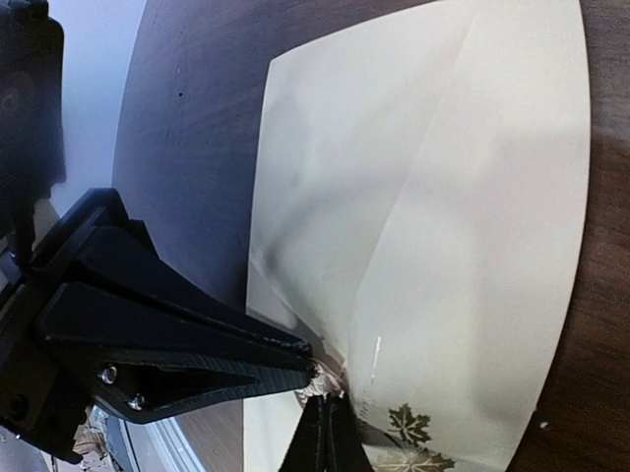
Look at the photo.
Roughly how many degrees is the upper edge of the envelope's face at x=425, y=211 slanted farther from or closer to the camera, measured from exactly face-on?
farther by 5 degrees

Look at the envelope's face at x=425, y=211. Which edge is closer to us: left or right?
right

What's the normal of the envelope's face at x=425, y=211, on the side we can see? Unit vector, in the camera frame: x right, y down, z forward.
(-0.75, -0.02, -0.66)

